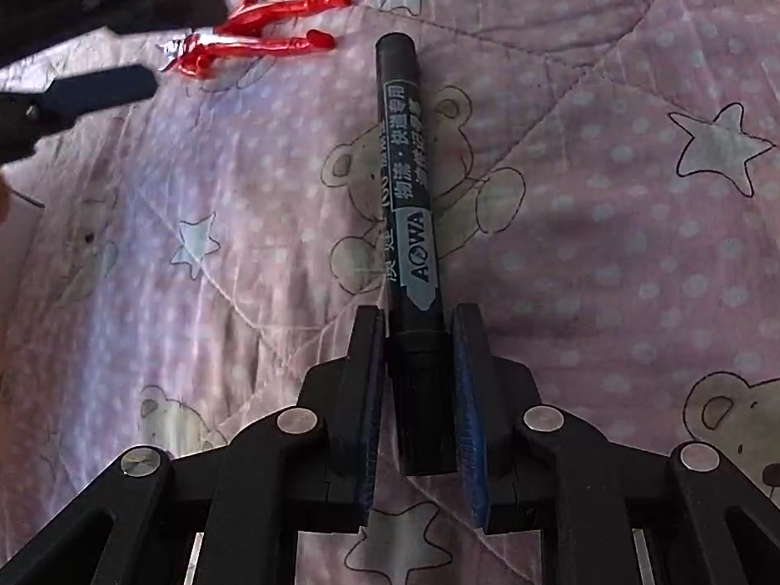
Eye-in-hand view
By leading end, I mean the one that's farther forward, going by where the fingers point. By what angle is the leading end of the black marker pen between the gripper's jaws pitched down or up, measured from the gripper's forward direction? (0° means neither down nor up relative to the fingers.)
45 deg up
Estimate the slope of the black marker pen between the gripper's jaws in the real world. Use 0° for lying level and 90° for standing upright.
1 deg
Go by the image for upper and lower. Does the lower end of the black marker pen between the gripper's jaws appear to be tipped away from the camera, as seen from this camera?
Nope
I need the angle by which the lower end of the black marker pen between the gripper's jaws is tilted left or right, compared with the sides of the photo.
4 deg right
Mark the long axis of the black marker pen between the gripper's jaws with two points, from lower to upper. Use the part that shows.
(428, 475) and (394, 32)
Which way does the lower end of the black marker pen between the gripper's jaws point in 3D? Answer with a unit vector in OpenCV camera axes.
[0.05, 0.95, -0.32]
